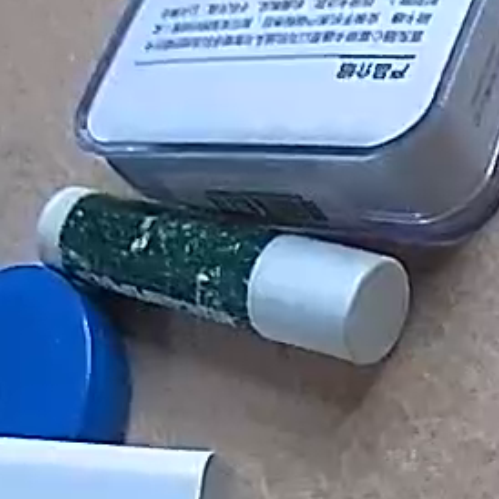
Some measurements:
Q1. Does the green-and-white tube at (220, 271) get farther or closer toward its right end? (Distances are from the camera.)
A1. closer

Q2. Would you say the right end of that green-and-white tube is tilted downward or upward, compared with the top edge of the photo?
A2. downward

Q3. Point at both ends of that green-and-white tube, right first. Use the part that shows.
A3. (405, 318) and (36, 226)

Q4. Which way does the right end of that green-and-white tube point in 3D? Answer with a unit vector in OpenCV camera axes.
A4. x=0.74, y=0.18, z=-0.64

